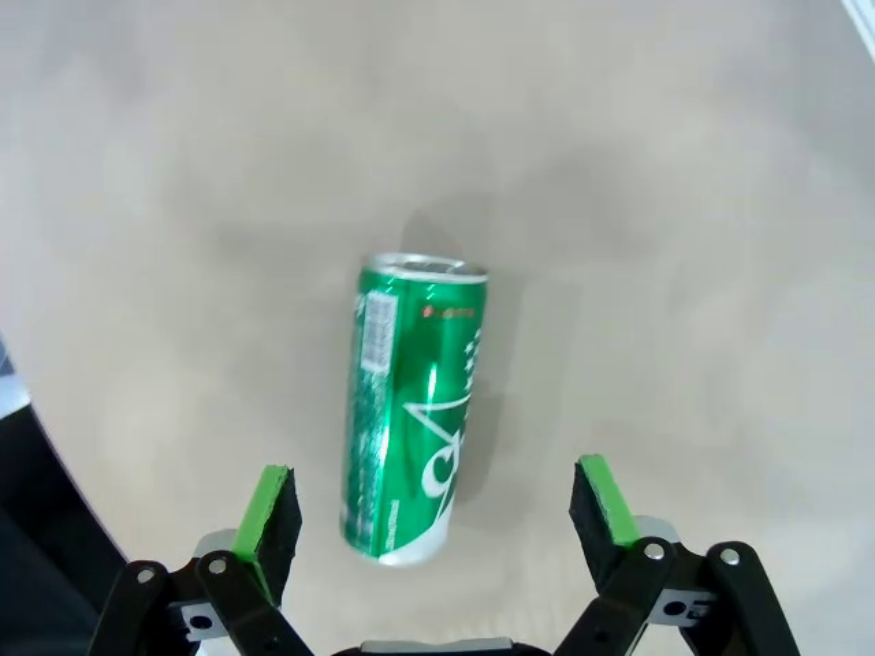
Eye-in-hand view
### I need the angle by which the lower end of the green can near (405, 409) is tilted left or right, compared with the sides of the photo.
left by 6 deg

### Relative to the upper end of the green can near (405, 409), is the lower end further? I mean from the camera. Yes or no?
yes

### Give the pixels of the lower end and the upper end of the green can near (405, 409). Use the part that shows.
(390, 564) and (421, 255)

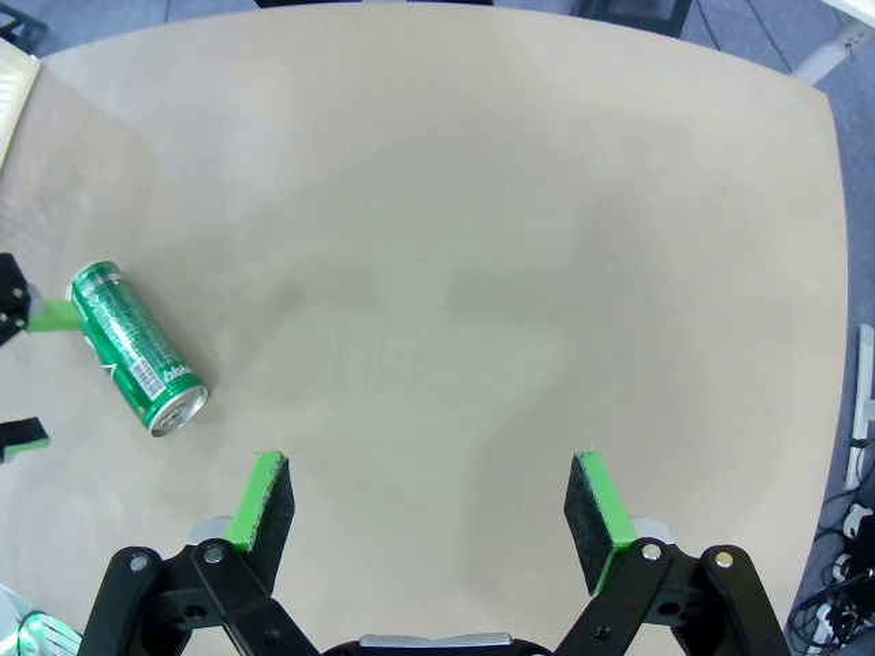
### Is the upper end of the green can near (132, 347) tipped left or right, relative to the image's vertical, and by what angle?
left by 32 deg

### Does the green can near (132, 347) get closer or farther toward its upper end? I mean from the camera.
farther

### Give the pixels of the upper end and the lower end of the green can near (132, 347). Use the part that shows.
(85, 268) and (184, 424)

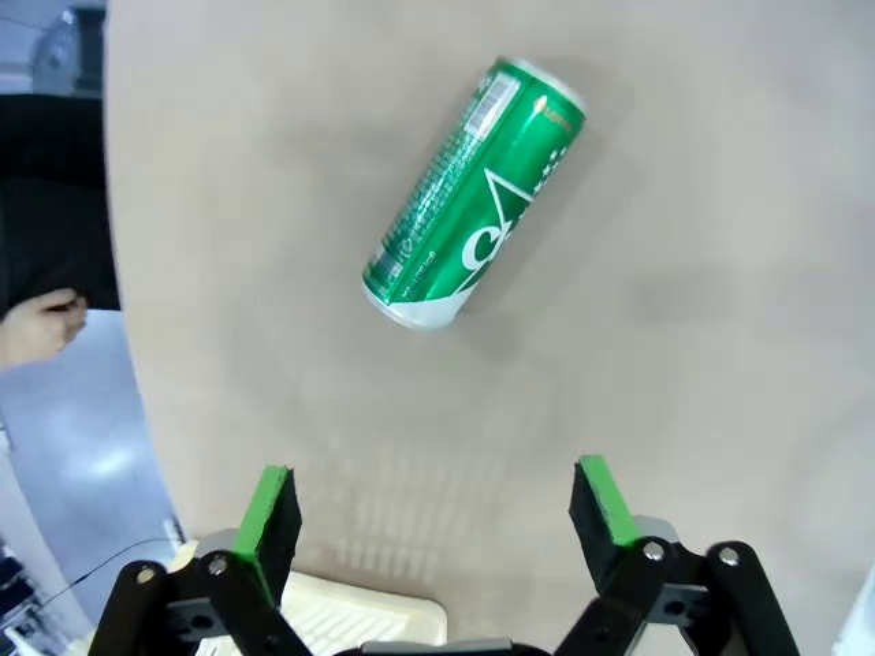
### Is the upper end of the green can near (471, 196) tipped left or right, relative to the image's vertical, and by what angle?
right by 31 deg

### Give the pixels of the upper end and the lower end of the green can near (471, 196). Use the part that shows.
(548, 73) and (397, 321)

